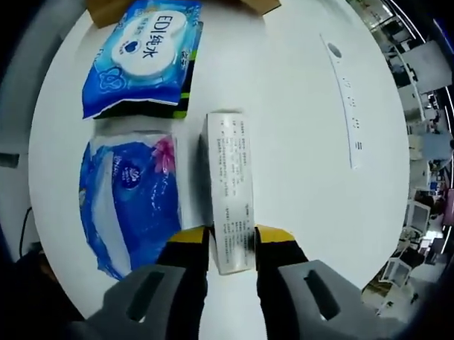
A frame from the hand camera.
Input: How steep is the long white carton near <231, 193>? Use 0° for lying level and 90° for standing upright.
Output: 1 deg
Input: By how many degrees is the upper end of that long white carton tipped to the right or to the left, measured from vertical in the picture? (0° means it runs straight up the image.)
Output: left by 3 deg
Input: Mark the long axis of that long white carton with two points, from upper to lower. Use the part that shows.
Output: <227, 111> and <235, 274>
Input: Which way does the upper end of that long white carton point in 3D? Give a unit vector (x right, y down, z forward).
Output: x=-0.04, y=-1.00, z=-0.02
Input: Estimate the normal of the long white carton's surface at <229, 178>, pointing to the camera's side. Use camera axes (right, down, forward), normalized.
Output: x=0.26, y=0.02, z=-0.96
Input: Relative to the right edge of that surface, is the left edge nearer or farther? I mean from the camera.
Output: nearer
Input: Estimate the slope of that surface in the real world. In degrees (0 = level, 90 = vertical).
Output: 4 deg
